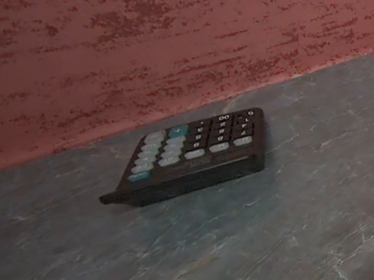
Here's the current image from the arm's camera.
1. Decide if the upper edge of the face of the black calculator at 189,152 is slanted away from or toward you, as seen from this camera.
away
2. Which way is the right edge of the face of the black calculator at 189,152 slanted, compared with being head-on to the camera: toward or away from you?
toward
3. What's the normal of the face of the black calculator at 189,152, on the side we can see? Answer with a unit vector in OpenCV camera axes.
[-0.38, -0.82, -0.43]
